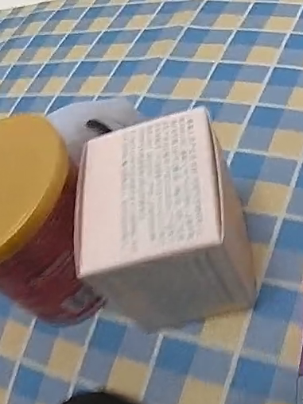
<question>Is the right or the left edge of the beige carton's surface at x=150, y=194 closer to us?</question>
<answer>Right.</answer>
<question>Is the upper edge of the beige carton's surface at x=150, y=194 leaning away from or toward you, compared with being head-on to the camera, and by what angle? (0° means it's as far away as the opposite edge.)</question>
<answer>33° away.</answer>
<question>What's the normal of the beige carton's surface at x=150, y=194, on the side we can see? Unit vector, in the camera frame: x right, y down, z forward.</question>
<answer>[-0.33, -0.50, -0.80]</answer>
